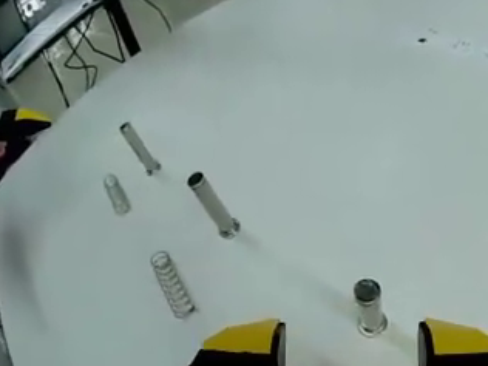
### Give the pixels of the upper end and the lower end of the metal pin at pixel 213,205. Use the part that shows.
192,174 and 234,235

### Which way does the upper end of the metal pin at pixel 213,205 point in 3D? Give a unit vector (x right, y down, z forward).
x=-0.34, y=-0.62, z=-0.71

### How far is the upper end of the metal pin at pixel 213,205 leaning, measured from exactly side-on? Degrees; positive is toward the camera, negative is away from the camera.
46

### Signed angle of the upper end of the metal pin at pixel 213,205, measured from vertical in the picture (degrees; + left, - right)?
35

